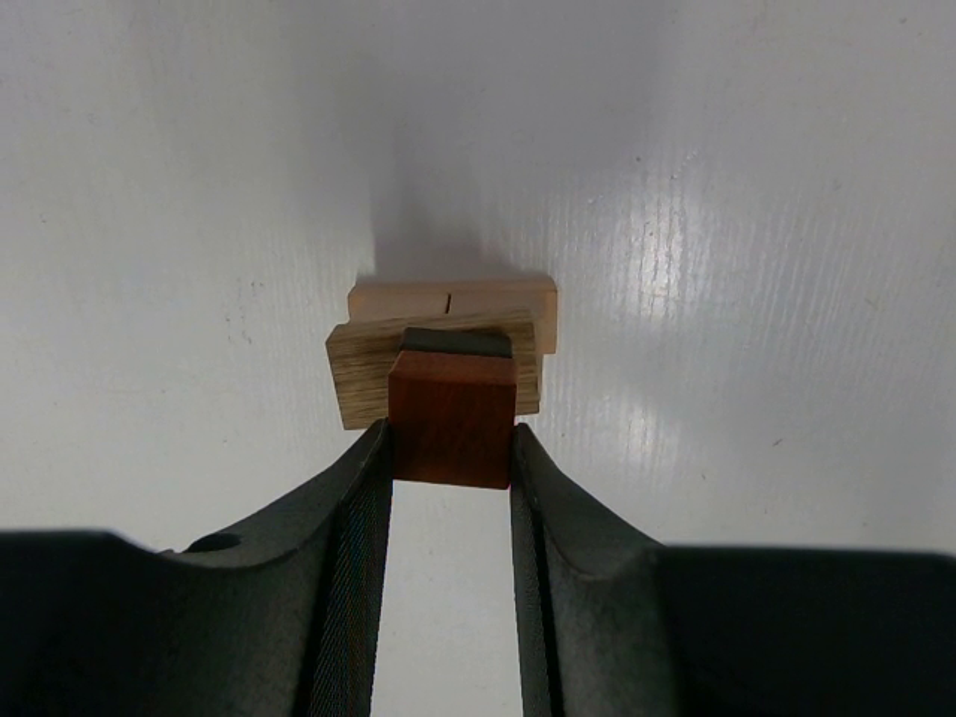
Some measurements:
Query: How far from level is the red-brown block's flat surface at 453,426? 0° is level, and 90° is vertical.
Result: 6 degrees
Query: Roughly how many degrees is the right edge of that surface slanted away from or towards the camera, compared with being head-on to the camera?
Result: 6 degrees towards
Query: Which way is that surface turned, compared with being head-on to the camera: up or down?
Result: Down
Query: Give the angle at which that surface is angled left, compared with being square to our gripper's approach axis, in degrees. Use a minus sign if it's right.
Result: 4
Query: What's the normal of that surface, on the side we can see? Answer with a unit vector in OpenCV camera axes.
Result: x=-0.06, y=0.32, z=-0.95
